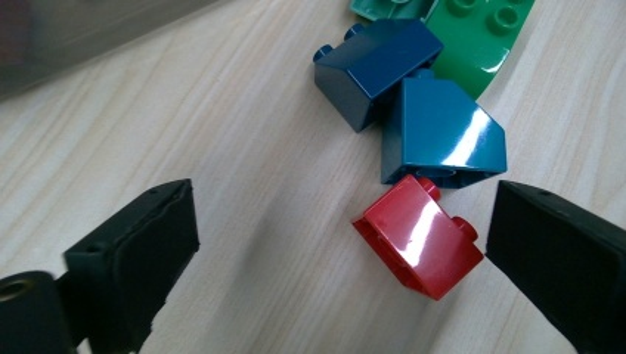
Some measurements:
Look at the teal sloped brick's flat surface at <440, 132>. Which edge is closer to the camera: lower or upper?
lower
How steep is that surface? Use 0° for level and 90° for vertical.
0 degrees
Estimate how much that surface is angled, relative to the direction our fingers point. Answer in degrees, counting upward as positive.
29
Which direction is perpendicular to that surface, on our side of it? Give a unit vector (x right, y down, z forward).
[0.00, -0.20, -0.98]
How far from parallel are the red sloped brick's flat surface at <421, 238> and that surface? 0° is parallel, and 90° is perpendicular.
1 degree
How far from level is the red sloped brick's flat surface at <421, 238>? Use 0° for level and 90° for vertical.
1 degree
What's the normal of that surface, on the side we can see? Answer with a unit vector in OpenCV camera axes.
[0.01, -0.18, -0.98]
